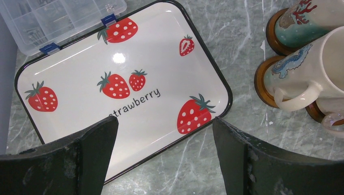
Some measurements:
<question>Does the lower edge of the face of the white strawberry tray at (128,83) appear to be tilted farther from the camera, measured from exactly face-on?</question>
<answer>Nope</answer>
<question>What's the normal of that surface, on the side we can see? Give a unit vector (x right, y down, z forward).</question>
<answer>[0.06, -0.10, -0.99]</answer>
